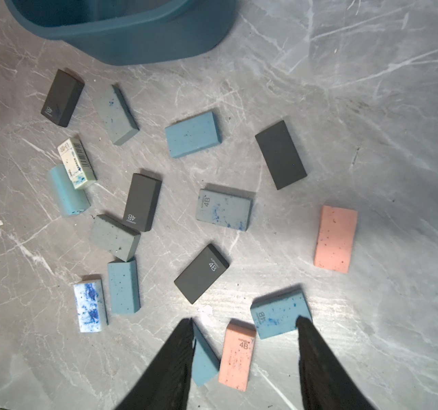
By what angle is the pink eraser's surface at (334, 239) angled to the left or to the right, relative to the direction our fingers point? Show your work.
Normal (right, down, forward): (-0.33, 0.05, -0.94)
Fingers: (0.11, -0.46, 0.88)
Result: To the left by 14 deg.
